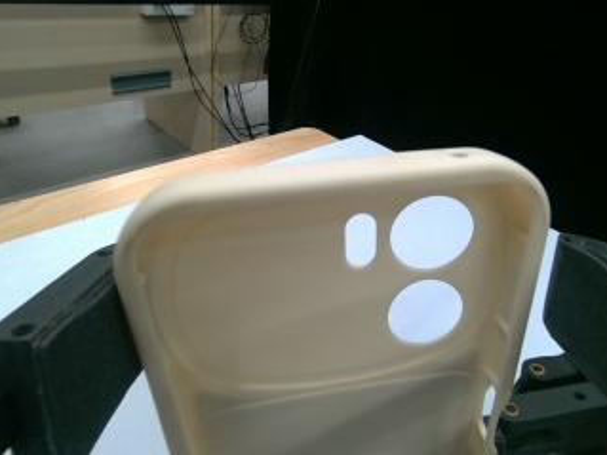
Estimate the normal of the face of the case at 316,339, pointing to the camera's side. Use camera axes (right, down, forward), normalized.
x=0.16, y=0.37, z=-0.91
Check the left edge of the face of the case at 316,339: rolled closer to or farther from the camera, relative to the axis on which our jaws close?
closer to the camera
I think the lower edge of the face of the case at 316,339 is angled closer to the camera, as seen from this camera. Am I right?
no
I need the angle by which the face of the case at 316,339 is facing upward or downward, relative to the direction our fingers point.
5° downward
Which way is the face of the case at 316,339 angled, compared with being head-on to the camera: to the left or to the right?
to the right
